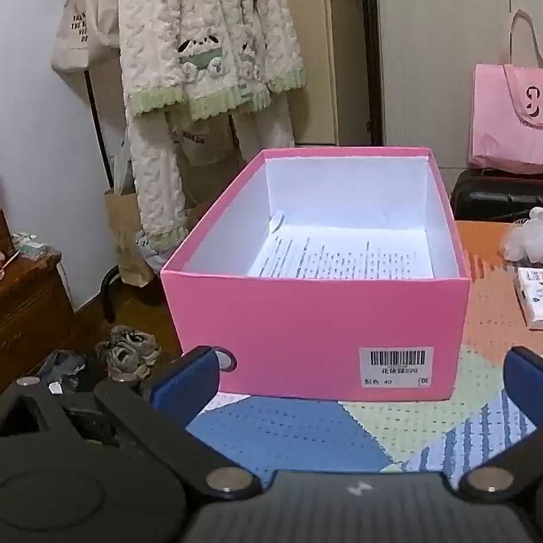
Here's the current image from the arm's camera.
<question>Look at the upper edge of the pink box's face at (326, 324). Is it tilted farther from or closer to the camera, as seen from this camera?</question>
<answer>closer</answer>
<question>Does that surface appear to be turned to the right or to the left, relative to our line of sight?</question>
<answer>left</answer>
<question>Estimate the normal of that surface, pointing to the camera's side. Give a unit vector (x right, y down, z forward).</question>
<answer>[-0.23, 0.53, -0.81]</answer>
